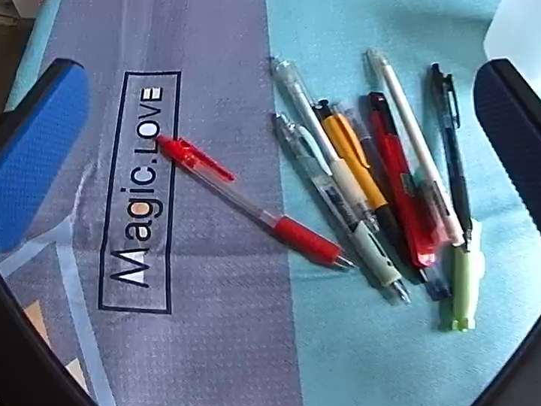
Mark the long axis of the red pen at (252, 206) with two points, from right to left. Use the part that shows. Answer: (349, 270) and (160, 133)
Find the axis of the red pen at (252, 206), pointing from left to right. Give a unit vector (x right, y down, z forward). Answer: (0.78, 0.58, -0.23)
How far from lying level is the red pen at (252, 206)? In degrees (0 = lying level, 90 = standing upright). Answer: 2 degrees.
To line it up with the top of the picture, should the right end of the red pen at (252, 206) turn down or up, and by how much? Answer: Turn it up by 36 degrees.
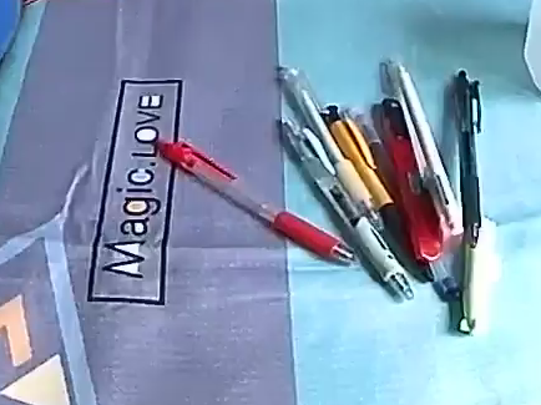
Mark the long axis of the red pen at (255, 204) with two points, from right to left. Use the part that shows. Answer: (353, 262) and (161, 140)
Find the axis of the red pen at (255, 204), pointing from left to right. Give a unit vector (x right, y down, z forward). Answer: (0.75, 0.50, -0.44)
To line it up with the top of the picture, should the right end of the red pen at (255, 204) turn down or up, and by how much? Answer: Turn it up by 33 degrees.
